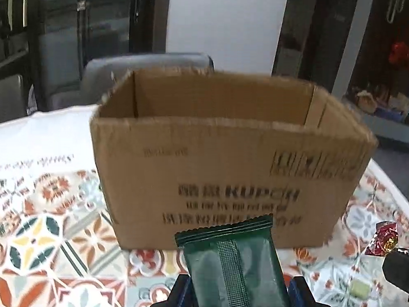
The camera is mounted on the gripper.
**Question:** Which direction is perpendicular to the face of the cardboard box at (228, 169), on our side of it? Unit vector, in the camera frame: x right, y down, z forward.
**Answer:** (0.01, 0.56, -0.83)

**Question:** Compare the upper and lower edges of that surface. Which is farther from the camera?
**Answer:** Lower.

